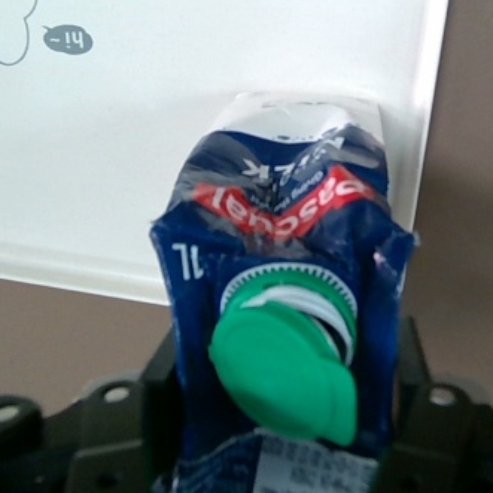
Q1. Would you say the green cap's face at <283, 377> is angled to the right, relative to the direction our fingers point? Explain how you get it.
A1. Normal (right, down, forward): (-0.34, 0.47, -0.82)
Fingers: (0.14, -0.30, 0.94)
Result: no

